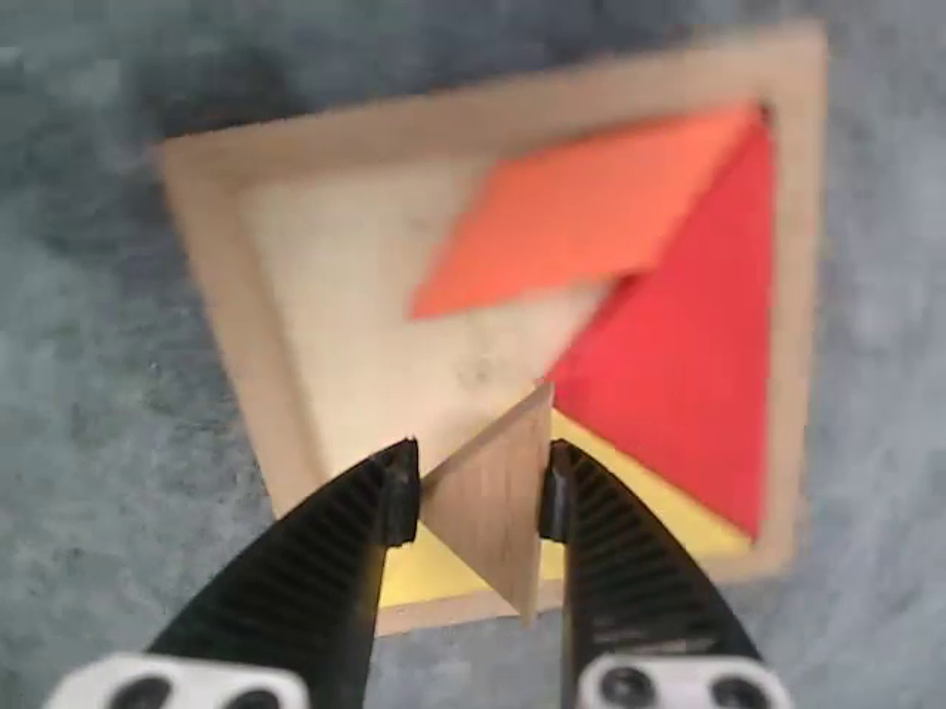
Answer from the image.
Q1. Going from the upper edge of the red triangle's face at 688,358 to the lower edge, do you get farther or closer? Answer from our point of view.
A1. Farther.

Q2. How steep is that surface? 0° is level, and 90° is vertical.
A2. 0°.

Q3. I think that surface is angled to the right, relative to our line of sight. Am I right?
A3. Yep.

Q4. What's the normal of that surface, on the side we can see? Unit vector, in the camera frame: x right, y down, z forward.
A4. [0.09, 0.37, -0.92]

